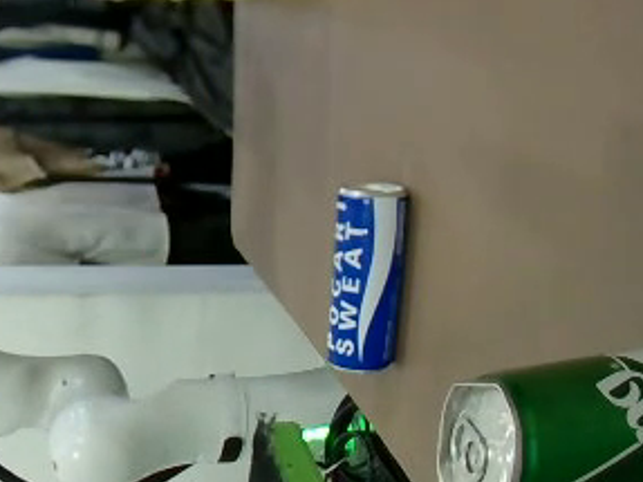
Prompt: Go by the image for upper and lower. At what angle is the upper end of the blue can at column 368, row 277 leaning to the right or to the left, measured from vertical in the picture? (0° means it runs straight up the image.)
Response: Right by 4°.

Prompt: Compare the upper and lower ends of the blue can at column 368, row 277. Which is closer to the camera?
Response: Upper.

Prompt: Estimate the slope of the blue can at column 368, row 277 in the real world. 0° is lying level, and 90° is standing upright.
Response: 1°.

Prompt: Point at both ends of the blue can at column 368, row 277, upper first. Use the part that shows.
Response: column 372, row 183 and column 360, row 370

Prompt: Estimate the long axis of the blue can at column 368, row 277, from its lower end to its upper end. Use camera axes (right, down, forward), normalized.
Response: x=0.04, y=-0.99, z=-0.14

